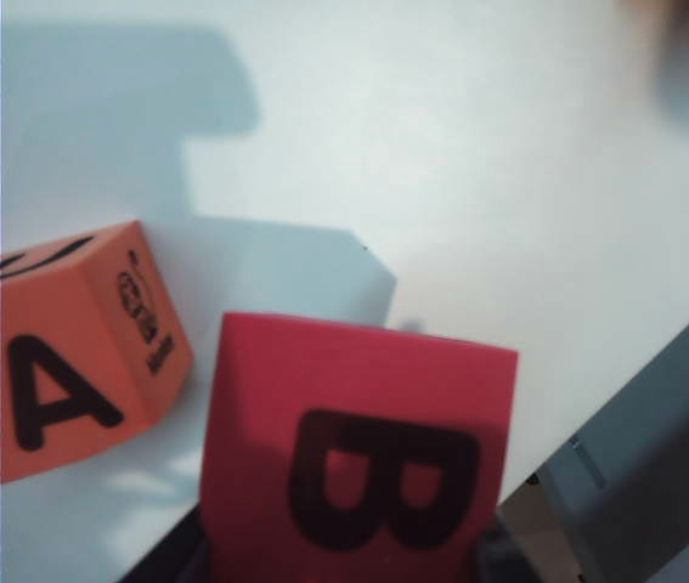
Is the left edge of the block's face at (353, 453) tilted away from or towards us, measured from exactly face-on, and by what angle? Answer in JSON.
{"direction": "away", "degrees": 5}
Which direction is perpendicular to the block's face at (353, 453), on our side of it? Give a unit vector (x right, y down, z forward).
(-0.10, -0.02, -0.99)
